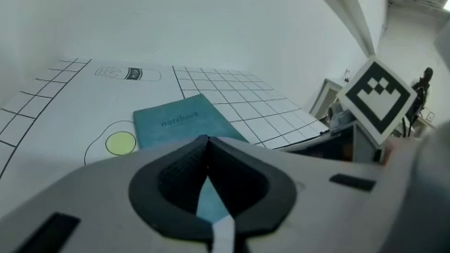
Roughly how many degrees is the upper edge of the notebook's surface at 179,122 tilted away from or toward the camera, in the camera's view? away from the camera by 43°
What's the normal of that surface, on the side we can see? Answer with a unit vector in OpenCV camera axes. [0.15, -0.66, -0.74]
